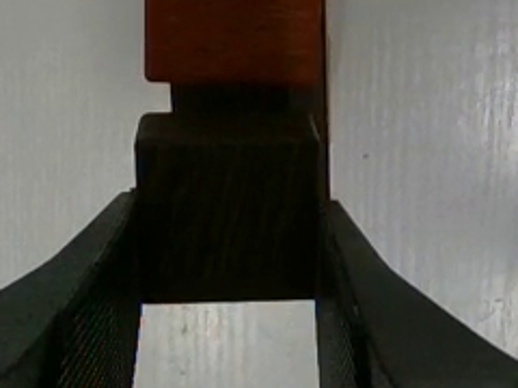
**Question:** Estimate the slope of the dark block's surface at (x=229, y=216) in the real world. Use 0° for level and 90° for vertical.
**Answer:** 6 degrees

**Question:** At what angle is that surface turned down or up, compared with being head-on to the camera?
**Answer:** down by 17 degrees

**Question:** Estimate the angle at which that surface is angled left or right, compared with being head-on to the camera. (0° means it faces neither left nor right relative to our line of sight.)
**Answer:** right by 1 degree

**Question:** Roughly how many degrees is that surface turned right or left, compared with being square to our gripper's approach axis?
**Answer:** right by 5 degrees

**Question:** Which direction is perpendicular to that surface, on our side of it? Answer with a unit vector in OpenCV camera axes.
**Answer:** [0.04, 0.27, -0.96]

